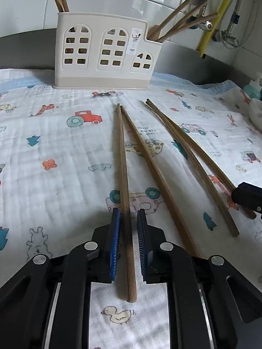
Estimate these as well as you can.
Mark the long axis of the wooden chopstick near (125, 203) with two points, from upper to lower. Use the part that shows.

(119, 103) and (132, 302)

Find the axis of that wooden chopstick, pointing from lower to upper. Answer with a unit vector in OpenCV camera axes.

[-0.08, -0.79, 0.61]

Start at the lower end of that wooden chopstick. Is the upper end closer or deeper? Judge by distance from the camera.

deeper

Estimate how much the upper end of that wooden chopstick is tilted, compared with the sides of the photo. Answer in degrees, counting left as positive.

4

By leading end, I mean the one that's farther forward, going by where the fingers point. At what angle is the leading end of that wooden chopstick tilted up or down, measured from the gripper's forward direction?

36 degrees up

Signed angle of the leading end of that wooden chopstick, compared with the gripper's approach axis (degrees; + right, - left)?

-5

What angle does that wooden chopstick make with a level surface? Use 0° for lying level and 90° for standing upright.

1 degree

